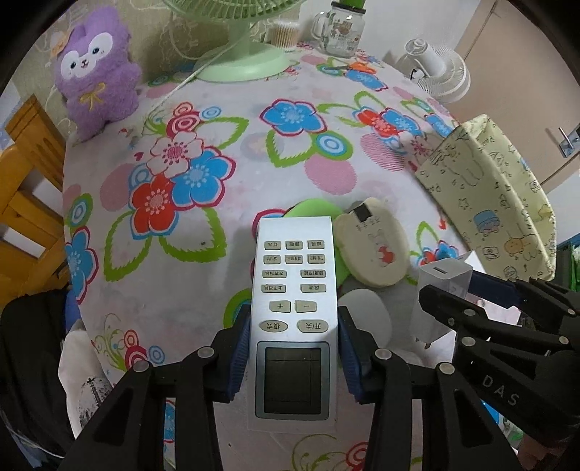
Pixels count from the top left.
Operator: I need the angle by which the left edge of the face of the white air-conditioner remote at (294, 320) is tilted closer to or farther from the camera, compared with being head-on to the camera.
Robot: 3° farther from the camera
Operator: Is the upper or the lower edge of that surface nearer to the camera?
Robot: The lower edge
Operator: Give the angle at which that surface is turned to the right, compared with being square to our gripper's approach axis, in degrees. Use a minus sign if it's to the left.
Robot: -6
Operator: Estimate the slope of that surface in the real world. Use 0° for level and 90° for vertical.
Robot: 13°
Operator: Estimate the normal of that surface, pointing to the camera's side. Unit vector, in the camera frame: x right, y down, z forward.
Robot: (-0.07, -0.51, -0.86)
